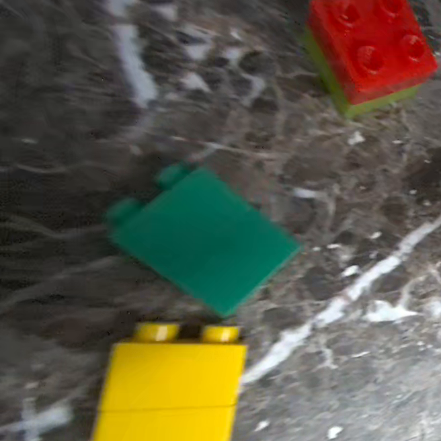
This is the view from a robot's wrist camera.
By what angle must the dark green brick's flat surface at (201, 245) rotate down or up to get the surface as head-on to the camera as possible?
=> Turn it down by 2°
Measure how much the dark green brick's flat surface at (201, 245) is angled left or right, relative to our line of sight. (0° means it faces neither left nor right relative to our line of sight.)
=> Left by 4°
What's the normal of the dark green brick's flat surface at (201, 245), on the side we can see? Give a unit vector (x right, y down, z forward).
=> x=-0.05, y=-0.08, z=-1.00
